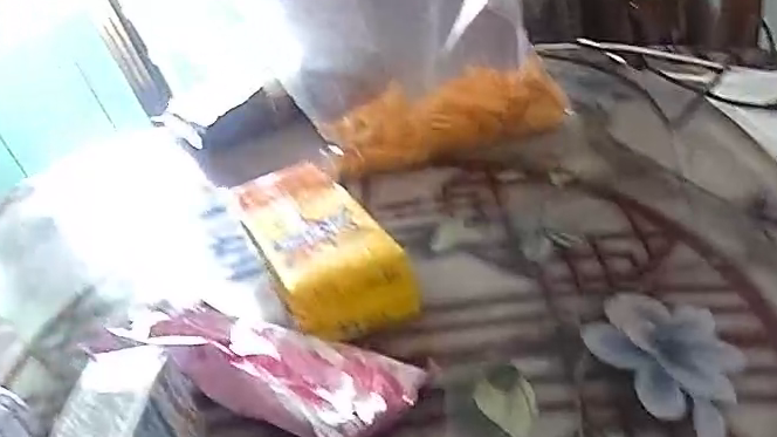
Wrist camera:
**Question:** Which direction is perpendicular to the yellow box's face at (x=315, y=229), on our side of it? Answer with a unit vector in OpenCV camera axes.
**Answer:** x=-0.22, y=-0.85, z=-0.48

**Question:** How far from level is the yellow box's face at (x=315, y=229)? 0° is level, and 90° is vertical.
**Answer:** 1°

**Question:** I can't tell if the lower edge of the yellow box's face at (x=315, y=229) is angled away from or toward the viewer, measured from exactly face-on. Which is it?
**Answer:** toward

